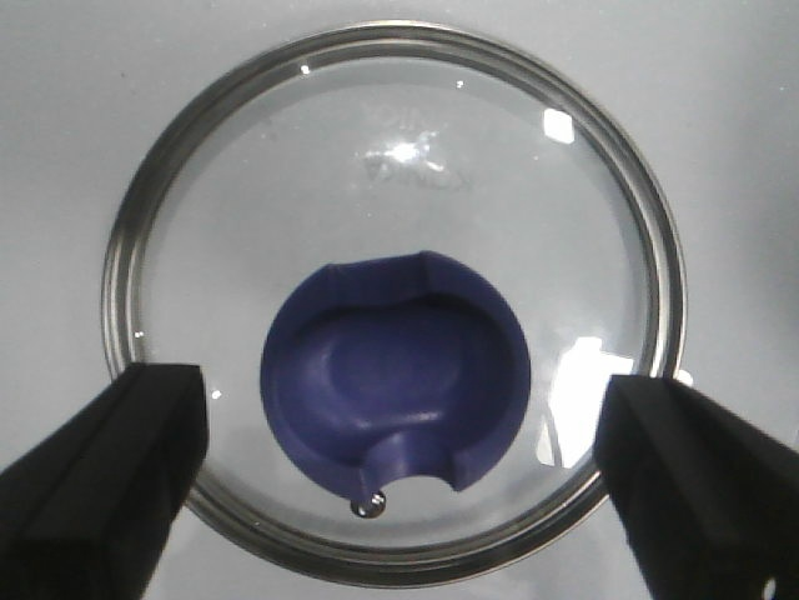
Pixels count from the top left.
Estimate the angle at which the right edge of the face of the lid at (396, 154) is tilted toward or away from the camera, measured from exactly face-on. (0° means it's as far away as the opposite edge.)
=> 0°
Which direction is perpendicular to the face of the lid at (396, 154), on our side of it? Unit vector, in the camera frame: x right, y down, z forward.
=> [0.01, 0.21, -0.98]
